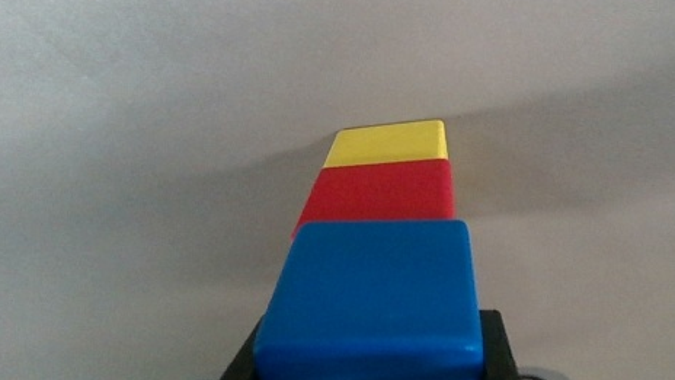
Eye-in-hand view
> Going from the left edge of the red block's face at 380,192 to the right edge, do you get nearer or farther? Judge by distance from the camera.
nearer
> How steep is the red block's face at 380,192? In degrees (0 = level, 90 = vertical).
89 deg
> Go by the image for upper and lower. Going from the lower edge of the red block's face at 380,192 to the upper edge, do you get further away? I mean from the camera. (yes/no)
yes
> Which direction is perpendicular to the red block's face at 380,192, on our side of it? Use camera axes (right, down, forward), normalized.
[-0.14, -0.89, -0.43]
